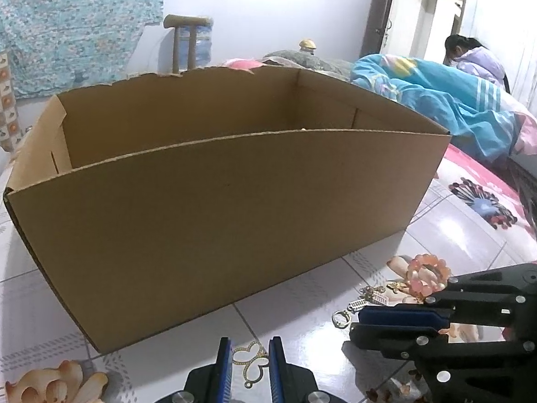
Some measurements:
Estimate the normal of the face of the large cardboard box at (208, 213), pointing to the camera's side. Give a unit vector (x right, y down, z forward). x=0.52, y=0.55, z=-0.65
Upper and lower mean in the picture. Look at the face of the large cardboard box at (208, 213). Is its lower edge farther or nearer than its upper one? Farther.
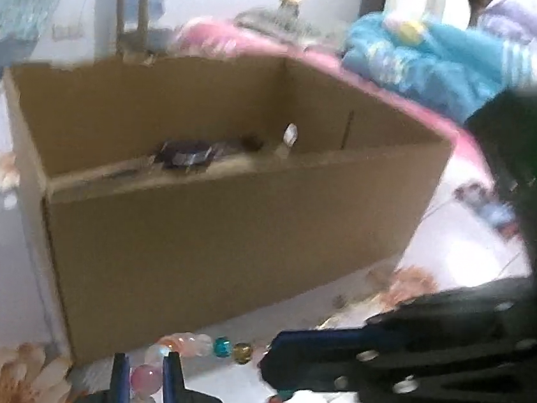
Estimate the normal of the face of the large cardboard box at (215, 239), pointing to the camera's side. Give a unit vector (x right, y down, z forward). x=0.56, y=0.57, z=-0.61
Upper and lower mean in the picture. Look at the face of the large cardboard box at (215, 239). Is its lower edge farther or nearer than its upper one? Farther.
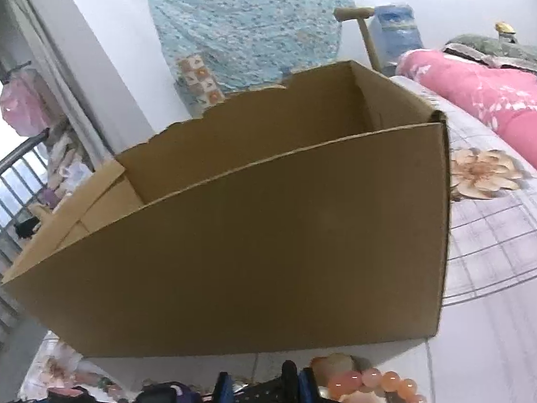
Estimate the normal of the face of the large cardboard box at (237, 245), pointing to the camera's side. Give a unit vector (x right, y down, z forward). x=-0.12, y=0.57, z=-0.81
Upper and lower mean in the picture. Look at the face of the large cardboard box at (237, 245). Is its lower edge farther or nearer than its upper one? Farther.
